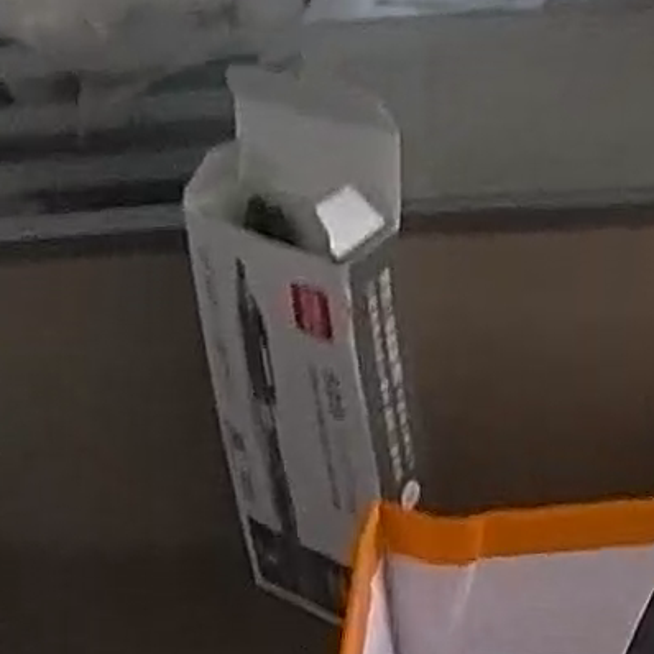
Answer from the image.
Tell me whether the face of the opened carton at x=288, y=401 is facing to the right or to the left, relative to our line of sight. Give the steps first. Normal (right, down, forward): (-0.70, 0.42, -0.58)
Result: Left.
